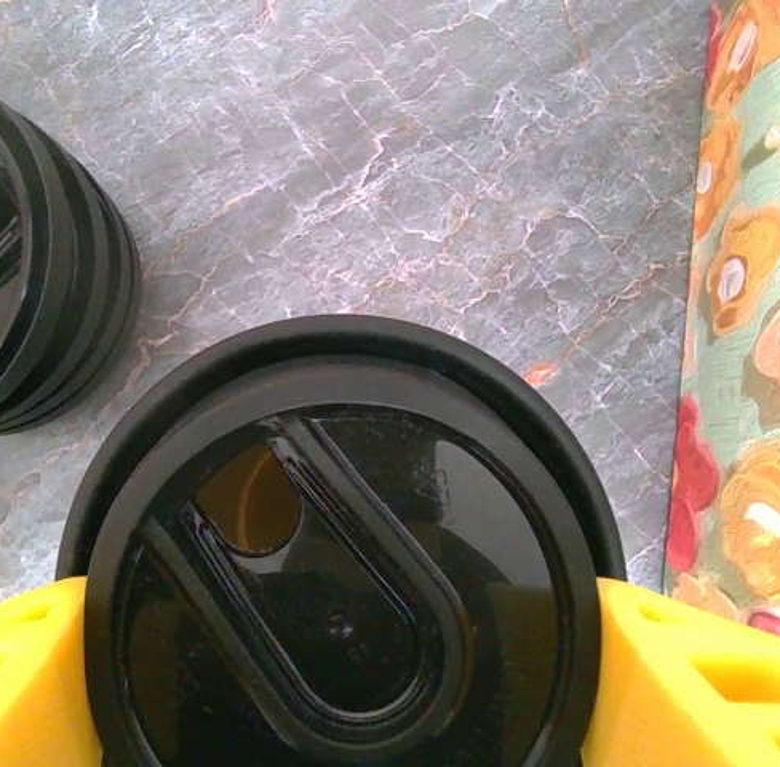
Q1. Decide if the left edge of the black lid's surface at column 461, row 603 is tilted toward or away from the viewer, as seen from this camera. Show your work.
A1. Normal (right, down, forward): [0.07, -0.07, -1.00]
Result: Toward.

